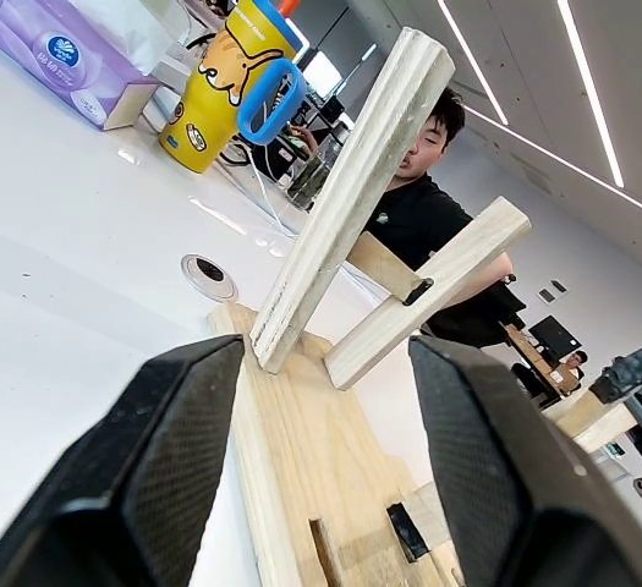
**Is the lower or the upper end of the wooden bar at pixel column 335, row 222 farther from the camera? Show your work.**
Ends: upper column 433, row 39; lower column 258, row 366
Axis, lower to upper (right, down, forward): x=0.47, y=-0.83, z=-0.31
Result: Lower.

